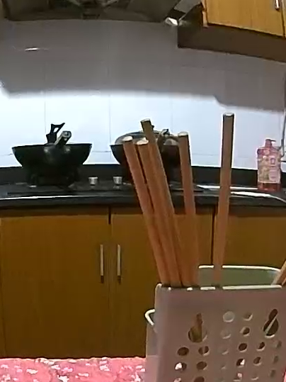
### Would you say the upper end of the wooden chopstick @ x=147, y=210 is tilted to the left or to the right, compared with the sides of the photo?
left

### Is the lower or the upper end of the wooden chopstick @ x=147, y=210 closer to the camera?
upper

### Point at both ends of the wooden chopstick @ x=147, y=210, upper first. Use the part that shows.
x=127, y=138 and x=165, y=282

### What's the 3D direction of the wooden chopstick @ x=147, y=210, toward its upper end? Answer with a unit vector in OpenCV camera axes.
x=-0.22, y=-0.83, z=-0.51

